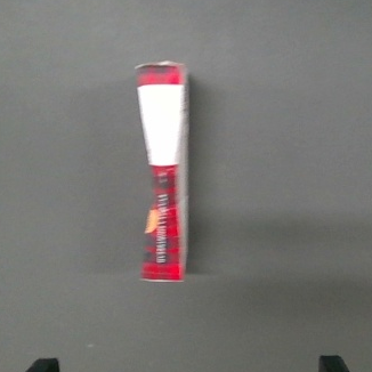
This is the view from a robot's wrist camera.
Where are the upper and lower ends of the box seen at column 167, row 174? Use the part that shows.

column 163, row 62 and column 171, row 281

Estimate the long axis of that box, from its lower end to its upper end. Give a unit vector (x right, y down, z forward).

x=-0.02, y=-0.99, z=-0.15

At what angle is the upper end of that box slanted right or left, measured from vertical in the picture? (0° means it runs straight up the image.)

Left by 2°

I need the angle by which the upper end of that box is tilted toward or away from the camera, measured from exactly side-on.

Toward the camera by 8°

